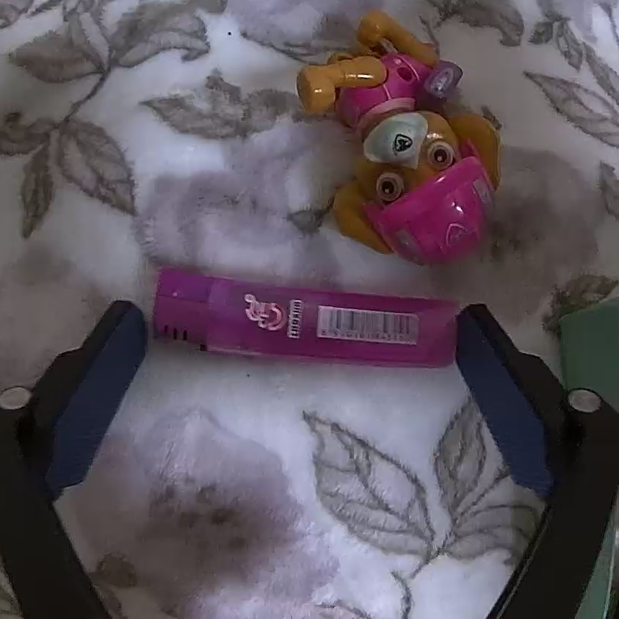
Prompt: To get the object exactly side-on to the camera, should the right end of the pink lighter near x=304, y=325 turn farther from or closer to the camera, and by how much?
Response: turn it 5° closer to the camera

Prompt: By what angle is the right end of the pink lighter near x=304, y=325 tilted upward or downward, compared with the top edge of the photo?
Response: 7° down

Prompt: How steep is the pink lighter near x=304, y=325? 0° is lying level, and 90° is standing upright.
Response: 0°

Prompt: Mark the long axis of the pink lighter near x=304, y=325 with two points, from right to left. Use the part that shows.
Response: x=457, y=338 and x=153, y=302

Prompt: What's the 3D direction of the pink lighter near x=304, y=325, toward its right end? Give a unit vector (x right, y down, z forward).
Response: [0.99, 0.12, 0.08]

